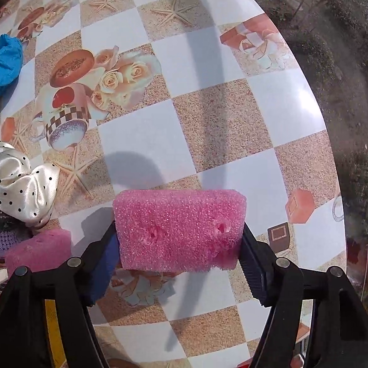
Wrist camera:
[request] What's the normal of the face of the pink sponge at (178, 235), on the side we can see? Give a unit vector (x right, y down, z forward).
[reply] (-0.02, 0.14, -0.99)
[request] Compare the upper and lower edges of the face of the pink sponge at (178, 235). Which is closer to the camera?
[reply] Upper
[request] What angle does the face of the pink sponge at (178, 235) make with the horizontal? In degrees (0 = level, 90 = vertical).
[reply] 5 degrees
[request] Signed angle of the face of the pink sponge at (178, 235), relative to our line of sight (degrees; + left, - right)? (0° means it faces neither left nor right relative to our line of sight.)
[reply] 3
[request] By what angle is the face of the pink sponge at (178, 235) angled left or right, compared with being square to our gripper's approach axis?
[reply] Left by 3 degrees
